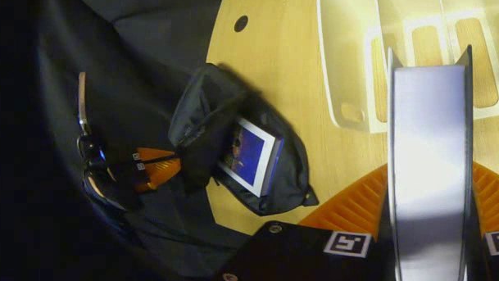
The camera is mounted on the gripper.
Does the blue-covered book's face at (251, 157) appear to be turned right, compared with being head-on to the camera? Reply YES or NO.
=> NO
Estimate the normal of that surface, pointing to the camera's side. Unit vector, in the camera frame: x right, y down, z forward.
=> x=-0.74, y=0.03, z=-0.67
